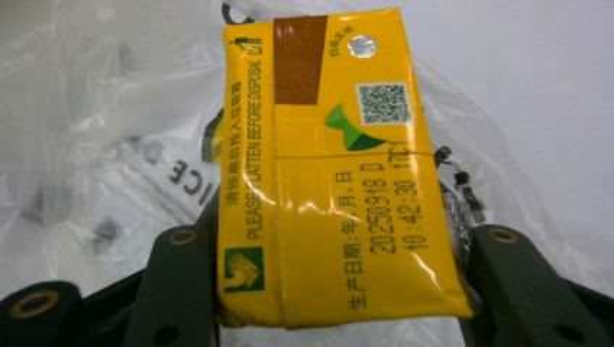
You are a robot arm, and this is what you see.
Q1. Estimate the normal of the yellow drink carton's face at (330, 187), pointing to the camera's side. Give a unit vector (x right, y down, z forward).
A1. [-0.06, -0.28, -0.96]

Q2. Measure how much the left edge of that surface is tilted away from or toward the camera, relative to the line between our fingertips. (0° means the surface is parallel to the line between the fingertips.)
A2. 4° away

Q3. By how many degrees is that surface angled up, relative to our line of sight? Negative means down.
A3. 14

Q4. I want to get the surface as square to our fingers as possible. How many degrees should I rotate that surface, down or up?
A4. turn it 34° down

